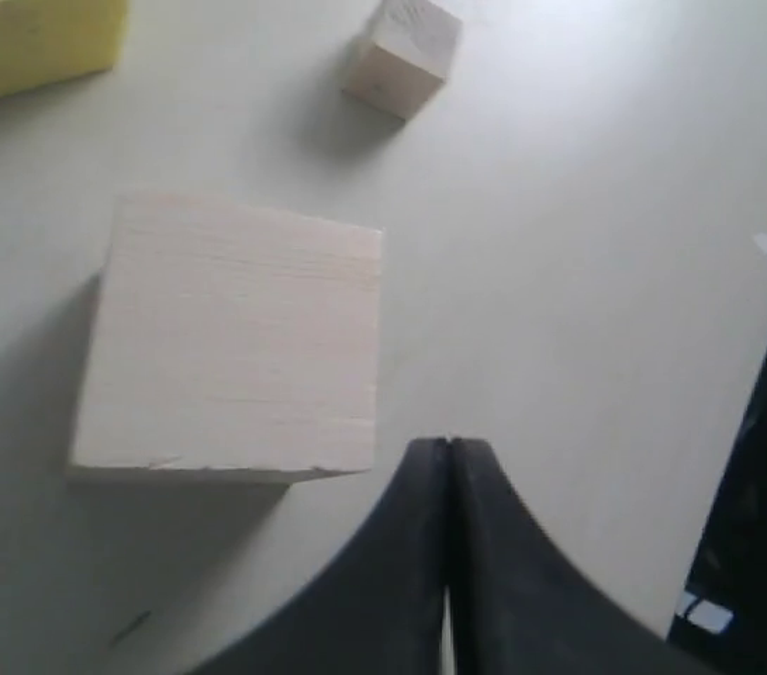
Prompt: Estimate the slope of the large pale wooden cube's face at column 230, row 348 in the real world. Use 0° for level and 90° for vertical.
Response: 1 degree

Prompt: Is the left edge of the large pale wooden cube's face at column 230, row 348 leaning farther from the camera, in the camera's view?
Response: No

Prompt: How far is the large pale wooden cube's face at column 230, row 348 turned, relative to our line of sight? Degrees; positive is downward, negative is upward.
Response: -12

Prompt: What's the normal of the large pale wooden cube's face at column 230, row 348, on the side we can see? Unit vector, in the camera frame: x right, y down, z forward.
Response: (0.41, -0.22, -0.88)

